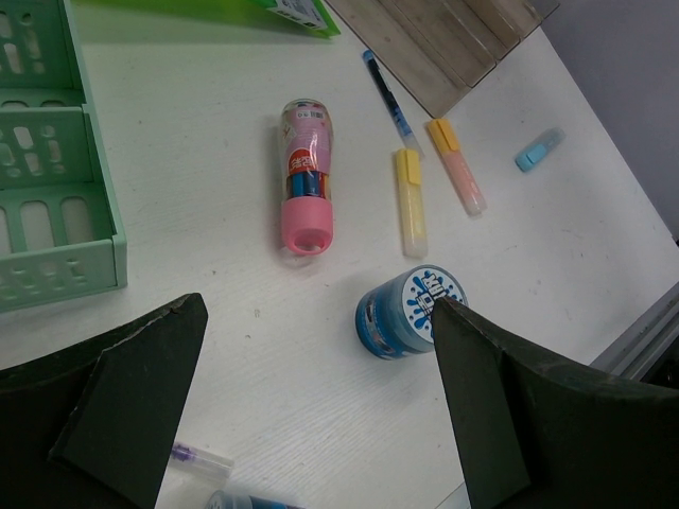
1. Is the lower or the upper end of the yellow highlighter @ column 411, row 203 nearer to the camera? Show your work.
Ends: upper column 406, row 148; lower column 415, row 257
Axis, lower to upper (right, down, forward): [-0.04, -0.97, 0.24]
Result: the lower end
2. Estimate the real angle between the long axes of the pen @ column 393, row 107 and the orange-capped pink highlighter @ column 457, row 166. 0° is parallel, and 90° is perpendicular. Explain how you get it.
Ends: lower column 419, row 160; upper column 365, row 51
Axis, upper to lower (right, down, forward): [0.41, 0.90, -0.12]
Other ends: upper column 435, row 118; lower column 479, row 214
Other axis, lower to upper: [-0.37, -0.92, 0.12]
Result: 3°
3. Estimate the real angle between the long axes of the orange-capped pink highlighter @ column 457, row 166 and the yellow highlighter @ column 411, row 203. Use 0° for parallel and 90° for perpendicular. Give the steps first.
Ends: upper column 435, row 118; lower column 479, row 214
Axis, lower to upper (right, down, forward): [-0.37, -0.92, 0.12]
Other ends: upper column 406, row 148; lower column 415, row 257
Other axis, lower to upper: [-0.04, -0.97, 0.24]
Result: 21°
